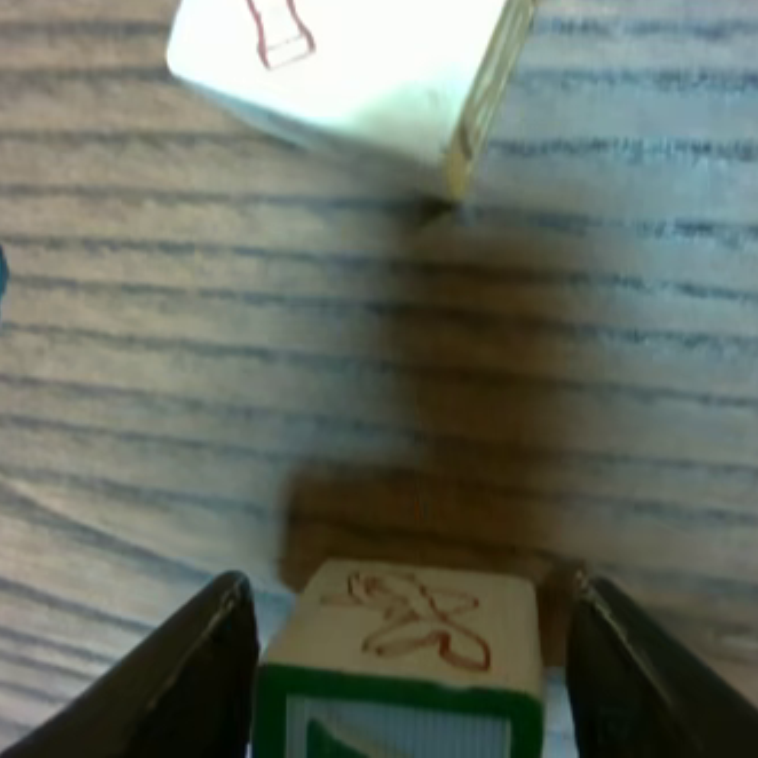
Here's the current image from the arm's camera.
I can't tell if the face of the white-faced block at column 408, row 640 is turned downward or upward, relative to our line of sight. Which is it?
up
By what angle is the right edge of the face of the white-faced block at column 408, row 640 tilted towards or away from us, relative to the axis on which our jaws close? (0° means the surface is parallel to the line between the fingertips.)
away by 3°
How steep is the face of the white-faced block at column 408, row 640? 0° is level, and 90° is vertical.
88°
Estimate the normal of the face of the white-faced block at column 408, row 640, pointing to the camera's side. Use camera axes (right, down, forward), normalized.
(0.06, -0.99, -0.16)
